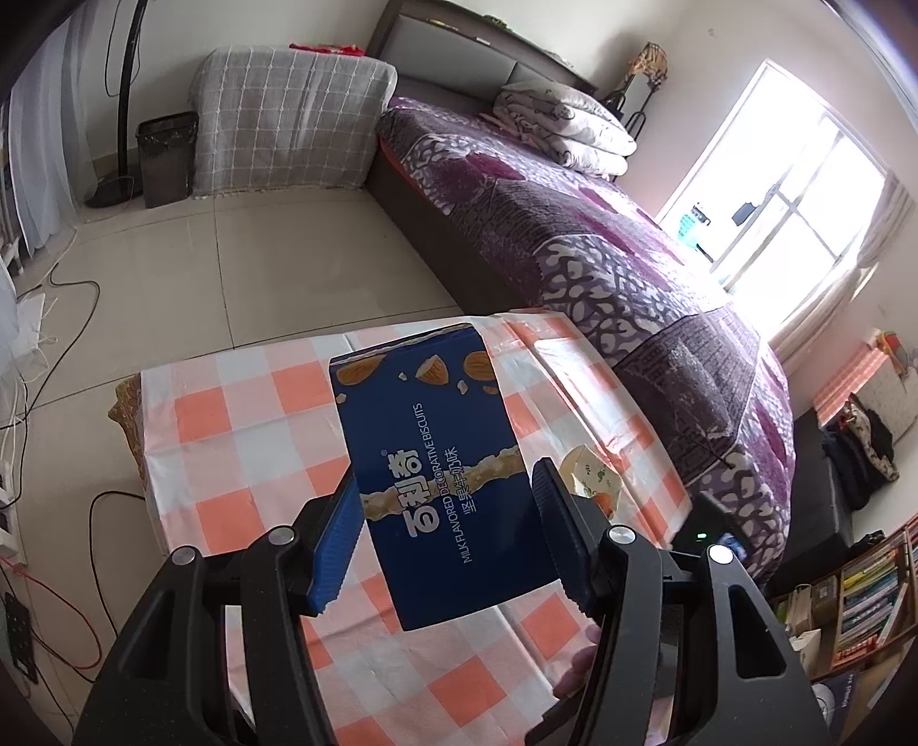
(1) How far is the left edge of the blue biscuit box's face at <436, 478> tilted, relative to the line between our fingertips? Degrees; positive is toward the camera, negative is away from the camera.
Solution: 1
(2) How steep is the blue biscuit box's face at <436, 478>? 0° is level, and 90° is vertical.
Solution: 29°
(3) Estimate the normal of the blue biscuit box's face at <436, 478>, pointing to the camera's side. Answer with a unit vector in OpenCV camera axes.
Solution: (0.05, -0.31, -0.95)
